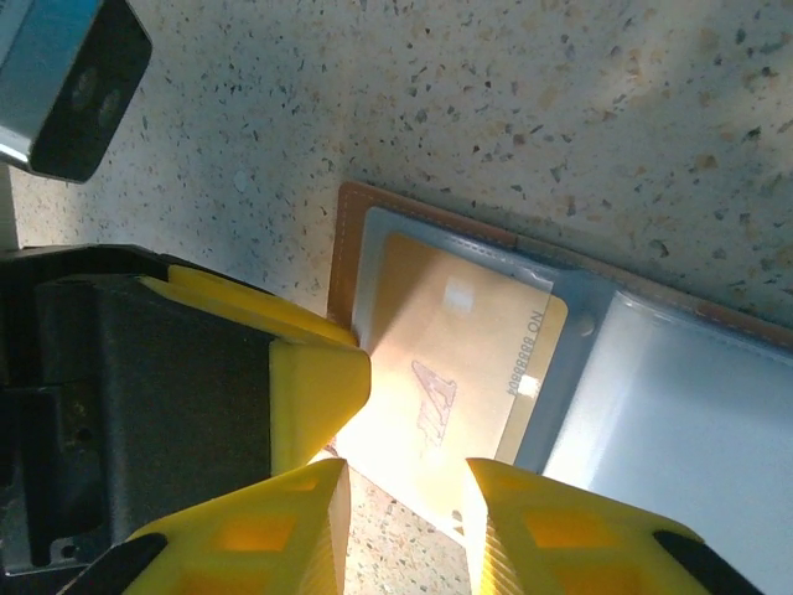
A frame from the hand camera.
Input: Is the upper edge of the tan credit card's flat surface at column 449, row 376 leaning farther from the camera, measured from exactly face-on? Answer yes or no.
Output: no
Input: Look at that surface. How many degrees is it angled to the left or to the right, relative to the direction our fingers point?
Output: 37° left
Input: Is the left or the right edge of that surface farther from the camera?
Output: left
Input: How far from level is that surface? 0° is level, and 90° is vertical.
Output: 3°
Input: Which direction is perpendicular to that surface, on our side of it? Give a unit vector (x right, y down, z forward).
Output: [-0.61, 0.23, -0.76]
